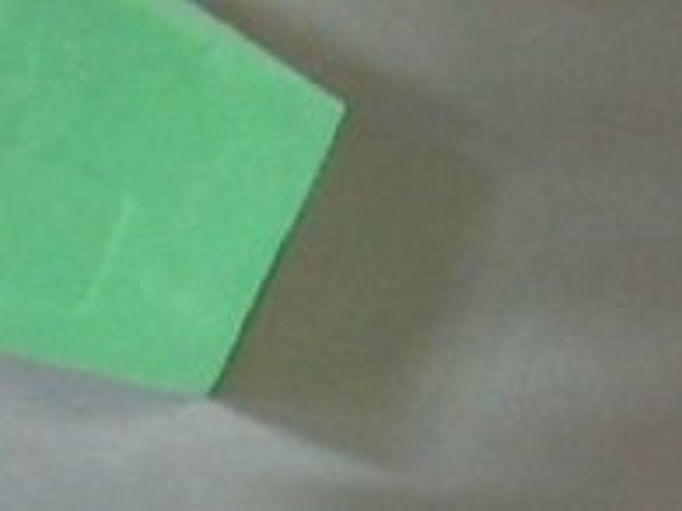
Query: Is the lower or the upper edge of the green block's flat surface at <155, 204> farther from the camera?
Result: Lower.
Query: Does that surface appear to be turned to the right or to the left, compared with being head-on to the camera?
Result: Right.
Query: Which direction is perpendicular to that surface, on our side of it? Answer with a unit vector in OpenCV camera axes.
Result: x=0.60, y=0.40, z=-0.70
